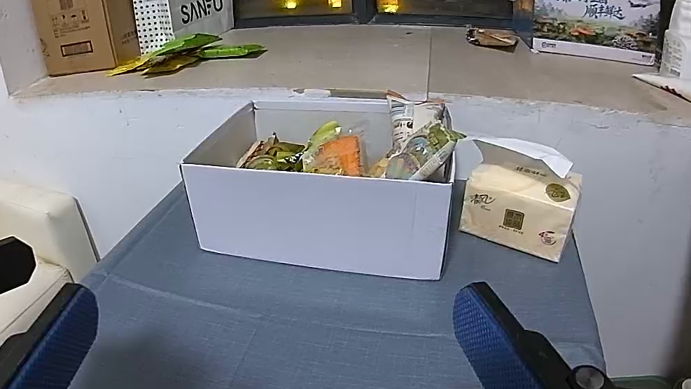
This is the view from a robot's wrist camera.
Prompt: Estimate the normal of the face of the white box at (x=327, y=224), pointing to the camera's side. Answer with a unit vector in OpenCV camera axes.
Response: x=-0.20, y=0.52, z=-0.83

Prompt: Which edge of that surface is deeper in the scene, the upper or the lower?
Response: the lower edge

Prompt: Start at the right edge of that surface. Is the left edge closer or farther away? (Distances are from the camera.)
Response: farther away

